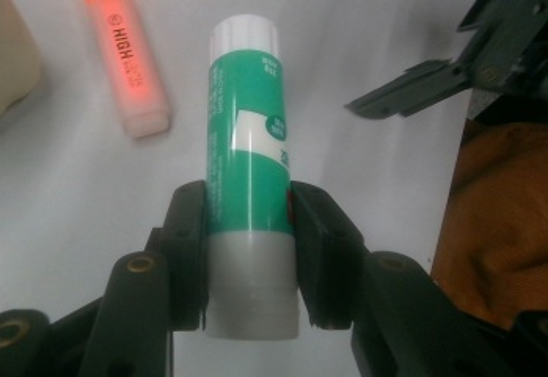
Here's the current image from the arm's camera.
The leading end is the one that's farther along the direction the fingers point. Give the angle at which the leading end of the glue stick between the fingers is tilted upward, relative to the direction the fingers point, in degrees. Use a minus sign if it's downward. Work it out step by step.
Ends: upper <240, 15>; lower <255, 339>
Axis, lower to upper (right, down, forward): [-0.07, -0.96, 0.26]
Fingers: [-0.16, -0.30, 0.94]
Result: 57
